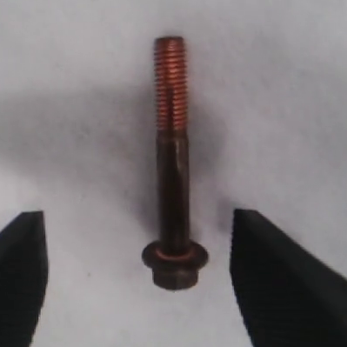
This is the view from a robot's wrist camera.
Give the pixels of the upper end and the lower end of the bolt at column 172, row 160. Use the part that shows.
column 169, row 36 and column 175, row 289
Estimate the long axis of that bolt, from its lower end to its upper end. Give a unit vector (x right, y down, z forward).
x=-0.02, y=-0.98, z=-0.21
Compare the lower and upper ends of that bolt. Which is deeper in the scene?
lower
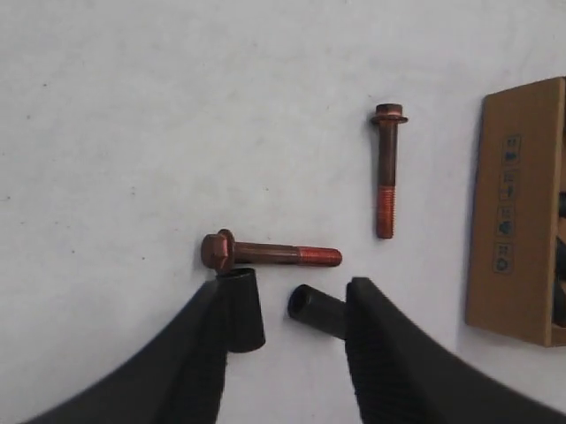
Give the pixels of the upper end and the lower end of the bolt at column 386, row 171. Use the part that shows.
column 389, row 103 and column 384, row 238
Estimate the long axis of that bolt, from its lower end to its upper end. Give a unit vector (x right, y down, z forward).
x=0.03, y=-1.00, z=-0.06
